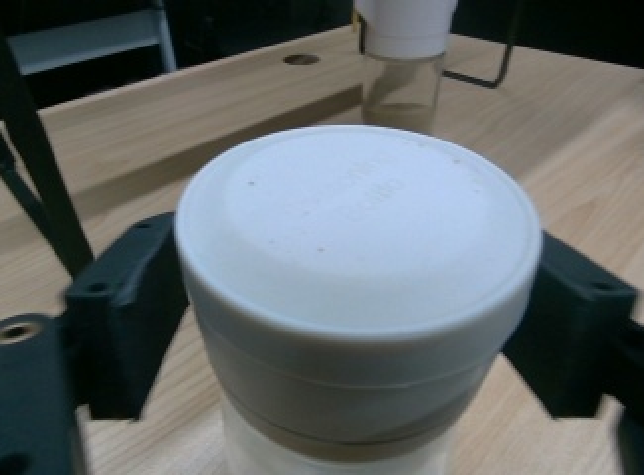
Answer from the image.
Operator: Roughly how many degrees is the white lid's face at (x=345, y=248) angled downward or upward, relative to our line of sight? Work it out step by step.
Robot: Normal (right, down, forward): (0.03, -0.72, -0.69)
Result: Up by 45°
